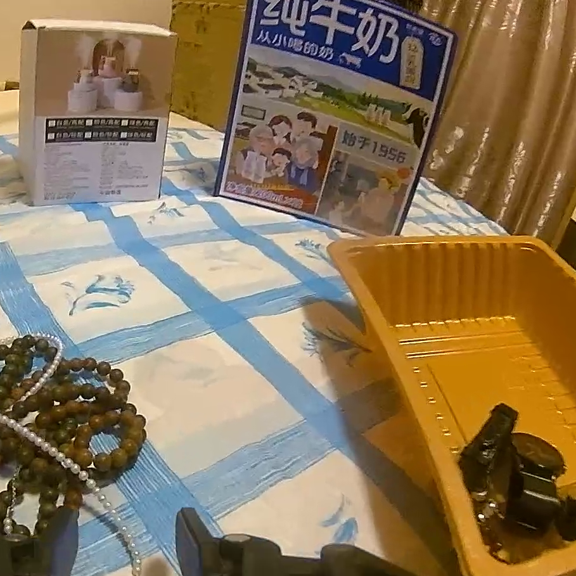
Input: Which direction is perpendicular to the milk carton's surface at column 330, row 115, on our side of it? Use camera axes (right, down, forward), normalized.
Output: x=0.03, y=0.46, z=-0.89
